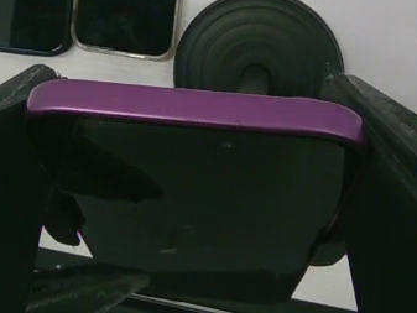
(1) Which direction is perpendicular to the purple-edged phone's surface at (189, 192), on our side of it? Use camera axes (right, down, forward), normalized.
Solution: [-0.07, 0.84, -0.54]
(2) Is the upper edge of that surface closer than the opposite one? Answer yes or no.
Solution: yes
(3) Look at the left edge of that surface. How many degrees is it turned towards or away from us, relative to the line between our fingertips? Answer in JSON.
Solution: {"direction": "away", "degrees": 4}
